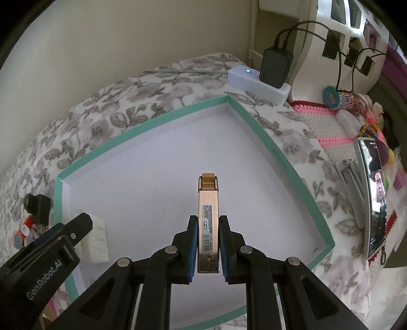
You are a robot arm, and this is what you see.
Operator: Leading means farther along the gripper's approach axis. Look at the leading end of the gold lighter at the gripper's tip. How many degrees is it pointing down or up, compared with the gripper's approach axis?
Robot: up by 44°
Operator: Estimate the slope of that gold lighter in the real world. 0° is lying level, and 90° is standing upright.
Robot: 6°
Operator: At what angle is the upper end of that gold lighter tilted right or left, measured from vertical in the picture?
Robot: 0°
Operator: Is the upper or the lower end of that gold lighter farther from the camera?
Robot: upper
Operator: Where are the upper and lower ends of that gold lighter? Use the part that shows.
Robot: (207, 173) and (208, 272)
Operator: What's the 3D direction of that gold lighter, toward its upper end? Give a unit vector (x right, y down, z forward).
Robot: [0.01, -0.81, 0.59]
